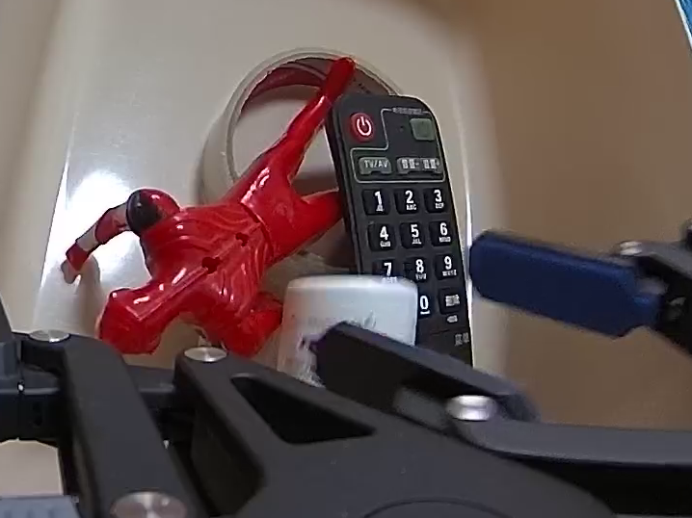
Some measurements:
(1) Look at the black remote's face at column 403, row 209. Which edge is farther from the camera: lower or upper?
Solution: Upper.
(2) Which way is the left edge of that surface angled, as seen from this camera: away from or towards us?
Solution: Towards.
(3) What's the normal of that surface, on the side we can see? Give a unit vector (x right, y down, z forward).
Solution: x=0.54, y=-0.21, z=-0.82
